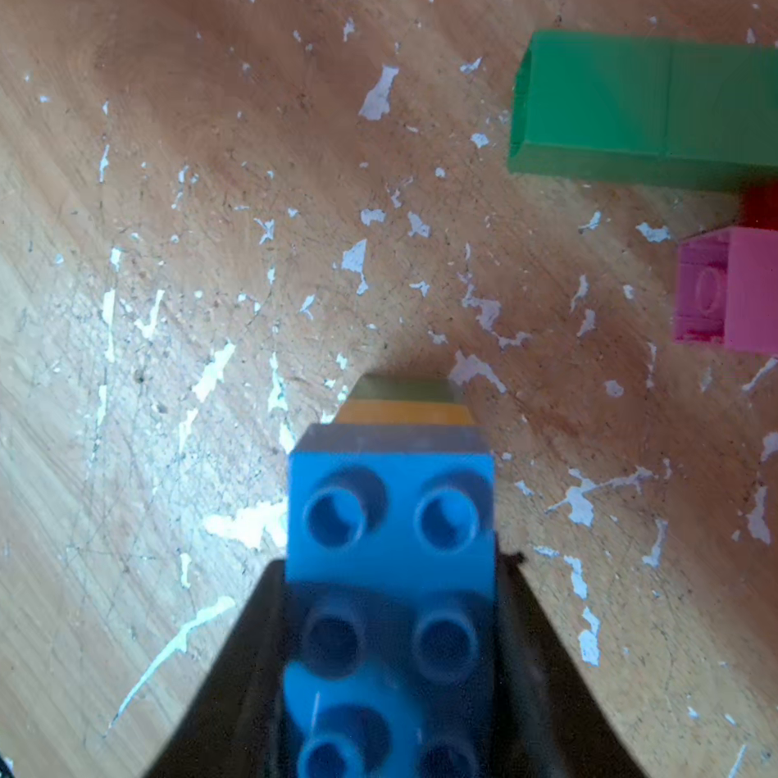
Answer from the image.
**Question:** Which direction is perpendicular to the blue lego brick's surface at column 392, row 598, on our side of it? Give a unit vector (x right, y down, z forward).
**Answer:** x=0.00, y=0.08, z=-1.00

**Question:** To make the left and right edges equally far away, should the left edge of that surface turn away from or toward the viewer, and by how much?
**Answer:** 0°

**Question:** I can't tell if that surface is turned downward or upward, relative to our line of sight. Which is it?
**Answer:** down

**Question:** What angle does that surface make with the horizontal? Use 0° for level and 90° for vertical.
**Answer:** 3°

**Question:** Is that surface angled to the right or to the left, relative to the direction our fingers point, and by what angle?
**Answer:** right by 1°

